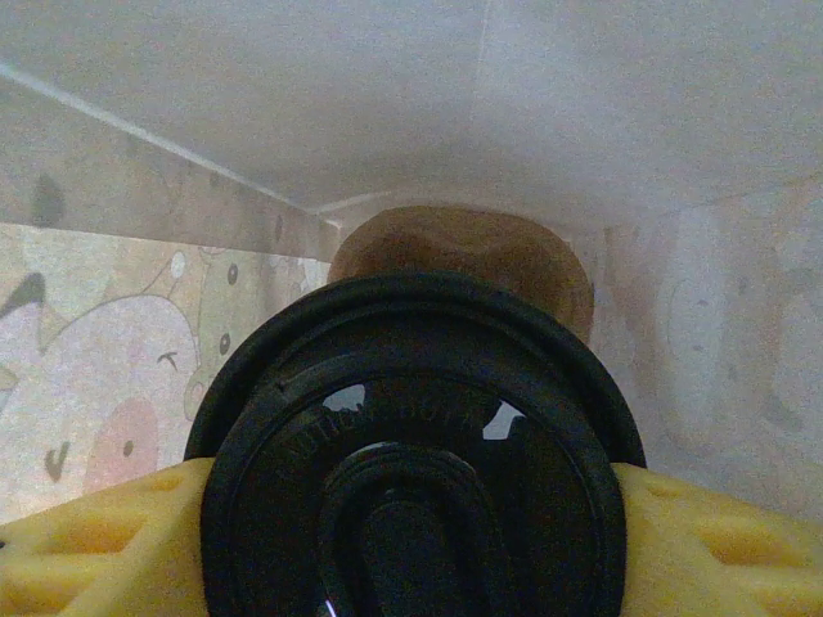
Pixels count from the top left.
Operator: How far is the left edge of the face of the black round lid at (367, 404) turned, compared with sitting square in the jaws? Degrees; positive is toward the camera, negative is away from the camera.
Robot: 0
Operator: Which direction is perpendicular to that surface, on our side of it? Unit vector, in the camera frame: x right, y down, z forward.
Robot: [0.00, 0.01, -1.00]
